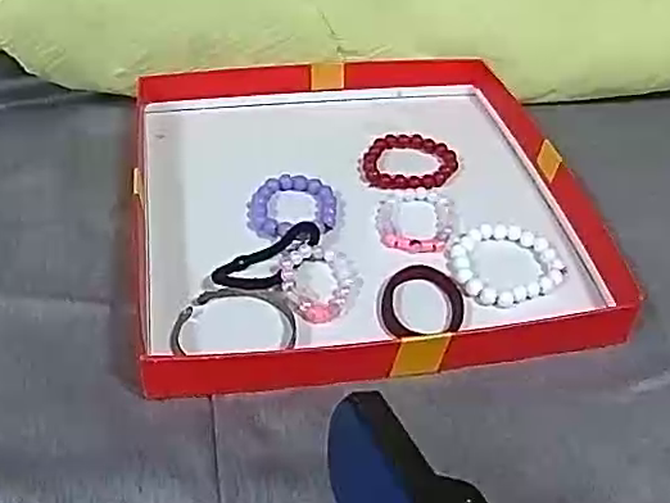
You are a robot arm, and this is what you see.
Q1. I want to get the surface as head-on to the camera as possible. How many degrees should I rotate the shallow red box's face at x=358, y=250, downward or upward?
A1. Turn it 49 deg down

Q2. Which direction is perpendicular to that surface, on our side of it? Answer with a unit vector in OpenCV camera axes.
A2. (0.07, -0.75, -0.66)

